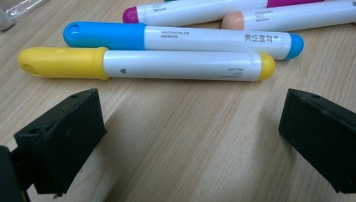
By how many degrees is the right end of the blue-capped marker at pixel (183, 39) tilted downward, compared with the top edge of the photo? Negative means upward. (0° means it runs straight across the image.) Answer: 2
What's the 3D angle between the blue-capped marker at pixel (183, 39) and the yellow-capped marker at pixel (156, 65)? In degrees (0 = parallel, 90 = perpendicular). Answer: 1 deg
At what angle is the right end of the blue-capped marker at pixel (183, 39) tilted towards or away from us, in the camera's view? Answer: away by 2 deg
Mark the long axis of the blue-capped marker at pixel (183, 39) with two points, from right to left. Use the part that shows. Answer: (304, 45) and (63, 35)
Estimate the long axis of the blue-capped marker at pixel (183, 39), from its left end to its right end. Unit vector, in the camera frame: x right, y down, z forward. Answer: [1.00, 0.04, 0.01]
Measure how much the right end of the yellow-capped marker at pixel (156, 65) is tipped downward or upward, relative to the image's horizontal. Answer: down by 2 deg
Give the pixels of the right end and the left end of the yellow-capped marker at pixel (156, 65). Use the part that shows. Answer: (274, 68) and (18, 62)
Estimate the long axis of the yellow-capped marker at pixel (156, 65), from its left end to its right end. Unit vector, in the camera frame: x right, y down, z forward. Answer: [1.00, 0.02, 0.02]
